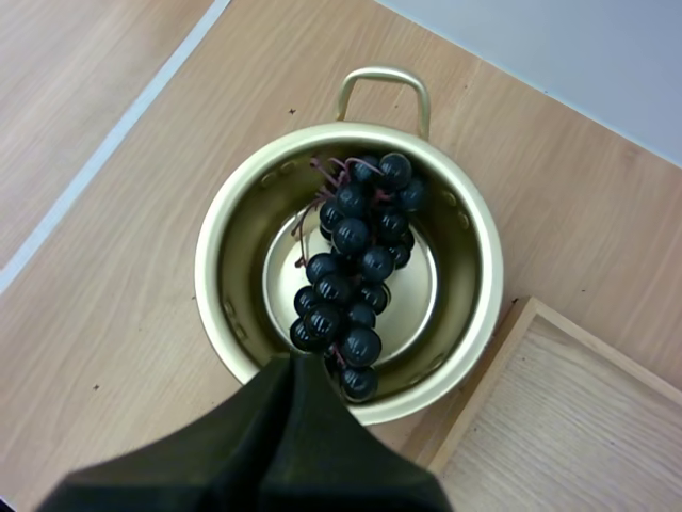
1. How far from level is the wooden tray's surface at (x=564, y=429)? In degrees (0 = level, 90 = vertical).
0°.
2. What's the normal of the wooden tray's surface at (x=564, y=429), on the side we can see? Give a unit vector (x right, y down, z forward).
[-0.03, -0.20, -0.98]
